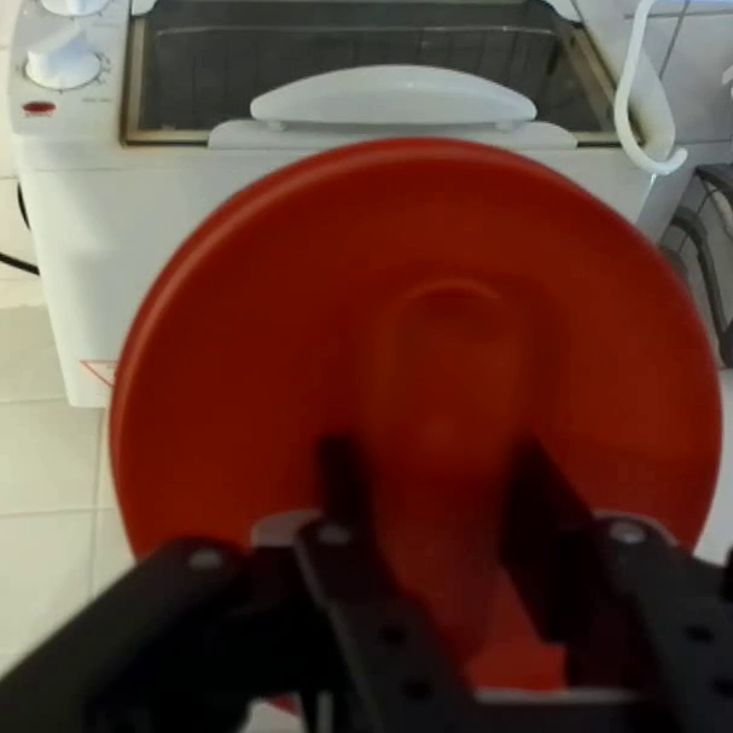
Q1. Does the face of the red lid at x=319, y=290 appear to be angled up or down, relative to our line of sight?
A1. down

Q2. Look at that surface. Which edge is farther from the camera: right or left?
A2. right

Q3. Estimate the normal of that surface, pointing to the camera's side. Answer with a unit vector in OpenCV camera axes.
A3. [0.19, 0.32, -0.93]

